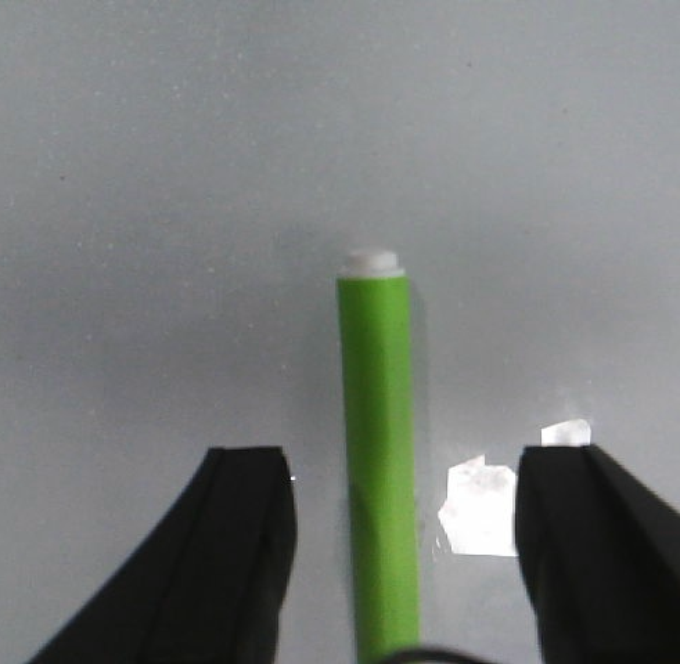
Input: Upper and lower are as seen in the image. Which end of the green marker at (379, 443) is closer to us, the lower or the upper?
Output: upper
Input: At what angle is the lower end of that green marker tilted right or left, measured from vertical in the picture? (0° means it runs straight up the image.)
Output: right by 2°
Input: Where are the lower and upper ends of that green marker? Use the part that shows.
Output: (387, 662) and (371, 250)
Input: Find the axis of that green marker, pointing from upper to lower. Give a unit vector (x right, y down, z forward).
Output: x=0.05, y=0.99, z=0.16
